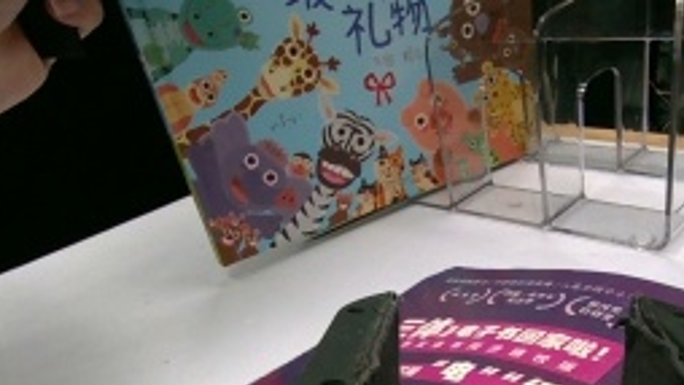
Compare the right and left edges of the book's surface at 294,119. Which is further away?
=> Right
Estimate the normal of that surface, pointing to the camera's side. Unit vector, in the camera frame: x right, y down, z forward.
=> x=0.44, y=0.15, z=-0.89
